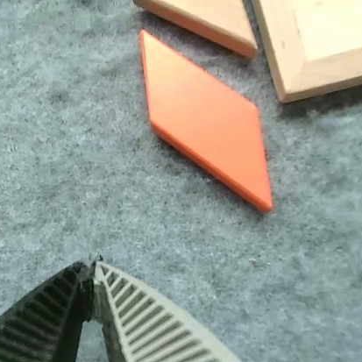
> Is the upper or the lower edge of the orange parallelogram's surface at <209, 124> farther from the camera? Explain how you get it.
Normal (right, down, forward): x=0.03, y=-0.20, z=-0.98
Result: the upper edge
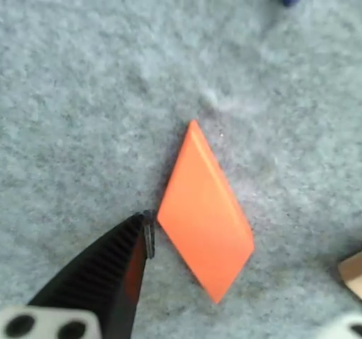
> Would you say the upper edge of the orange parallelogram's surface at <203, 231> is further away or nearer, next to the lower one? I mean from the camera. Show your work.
Normal (right, down, forward): x=-0.04, y=0.46, z=-0.89
Result: nearer
